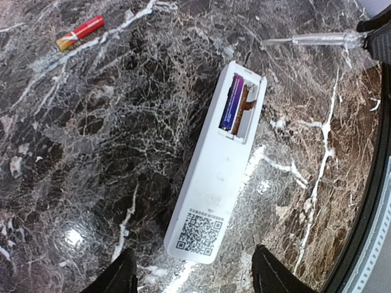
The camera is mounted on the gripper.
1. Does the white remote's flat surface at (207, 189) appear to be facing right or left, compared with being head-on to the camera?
Right.
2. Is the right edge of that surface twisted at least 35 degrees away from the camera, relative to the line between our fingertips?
No.
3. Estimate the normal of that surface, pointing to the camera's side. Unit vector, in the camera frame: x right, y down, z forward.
[0.26, -0.11, -0.96]
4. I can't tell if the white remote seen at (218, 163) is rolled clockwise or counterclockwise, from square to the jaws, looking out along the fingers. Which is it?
Clockwise.
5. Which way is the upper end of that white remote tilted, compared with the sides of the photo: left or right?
Right.
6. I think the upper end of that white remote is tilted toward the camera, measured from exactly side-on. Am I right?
No.
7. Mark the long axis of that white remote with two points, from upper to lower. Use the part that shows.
(249, 65) and (182, 260)
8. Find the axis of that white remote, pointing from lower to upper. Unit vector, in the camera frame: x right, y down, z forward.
[0.34, -0.92, 0.21]
